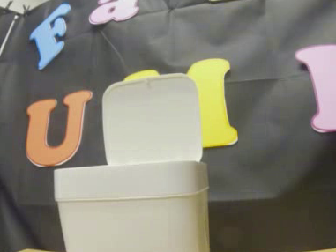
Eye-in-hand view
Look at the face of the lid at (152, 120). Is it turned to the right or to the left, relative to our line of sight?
left
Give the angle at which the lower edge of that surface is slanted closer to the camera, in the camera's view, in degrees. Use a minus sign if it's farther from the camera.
7
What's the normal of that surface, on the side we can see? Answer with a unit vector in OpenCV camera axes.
x=-0.23, y=-0.10, z=-0.97
